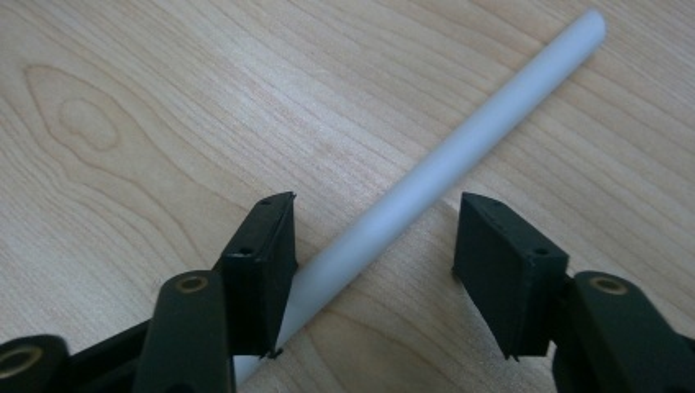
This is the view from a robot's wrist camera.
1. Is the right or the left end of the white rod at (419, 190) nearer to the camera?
Left
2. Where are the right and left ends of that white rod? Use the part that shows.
(605, 18) and (264, 332)
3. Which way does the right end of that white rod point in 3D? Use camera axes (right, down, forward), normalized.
(0.74, -0.67, 0.09)
